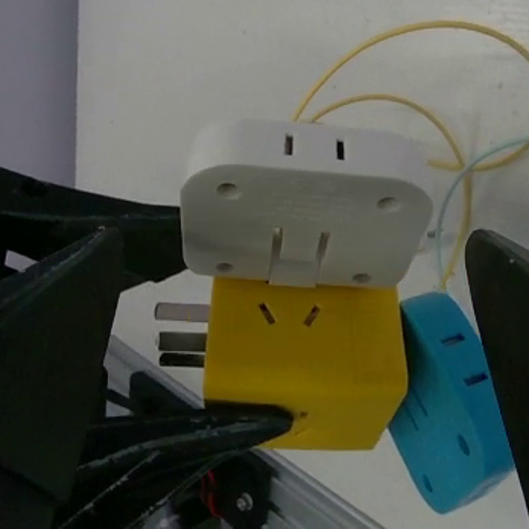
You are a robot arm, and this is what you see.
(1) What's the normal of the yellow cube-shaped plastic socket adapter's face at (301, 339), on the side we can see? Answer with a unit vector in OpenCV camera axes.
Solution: (0.03, -0.47, -0.88)
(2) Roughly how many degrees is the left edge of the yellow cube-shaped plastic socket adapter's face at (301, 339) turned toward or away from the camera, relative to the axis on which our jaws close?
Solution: Toward the camera by 4 deg.
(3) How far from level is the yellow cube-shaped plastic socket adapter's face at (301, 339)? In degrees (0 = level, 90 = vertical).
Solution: 61 deg.
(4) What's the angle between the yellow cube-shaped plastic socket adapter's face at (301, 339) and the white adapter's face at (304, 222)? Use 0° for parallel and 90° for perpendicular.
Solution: 85 deg.
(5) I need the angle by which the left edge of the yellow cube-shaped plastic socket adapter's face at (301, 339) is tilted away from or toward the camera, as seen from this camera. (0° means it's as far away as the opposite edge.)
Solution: Toward the camera by 5 deg.
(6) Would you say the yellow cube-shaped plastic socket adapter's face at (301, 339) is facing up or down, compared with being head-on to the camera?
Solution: Up.
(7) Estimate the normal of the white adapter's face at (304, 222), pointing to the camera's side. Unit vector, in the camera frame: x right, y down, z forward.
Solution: (-0.06, 0.84, -0.54)
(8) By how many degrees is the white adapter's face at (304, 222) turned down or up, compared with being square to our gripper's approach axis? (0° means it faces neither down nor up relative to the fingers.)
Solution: Up by 2 deg.
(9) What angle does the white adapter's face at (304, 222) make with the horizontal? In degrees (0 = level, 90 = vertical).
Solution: 58 deg.
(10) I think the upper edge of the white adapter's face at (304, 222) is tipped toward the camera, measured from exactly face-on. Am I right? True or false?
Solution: True.
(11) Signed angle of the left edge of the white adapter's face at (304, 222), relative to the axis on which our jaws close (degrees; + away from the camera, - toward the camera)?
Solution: 1
